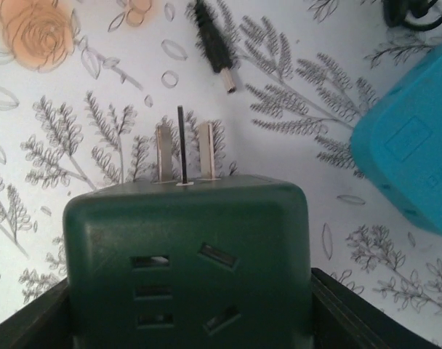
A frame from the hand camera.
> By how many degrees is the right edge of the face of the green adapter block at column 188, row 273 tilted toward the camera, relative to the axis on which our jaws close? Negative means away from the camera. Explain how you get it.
Normal (right, down, forward): [0.10, 0.02, -1.00]
Line between the fingertips: [1.00, -0.01, 0.06]
Result: -2
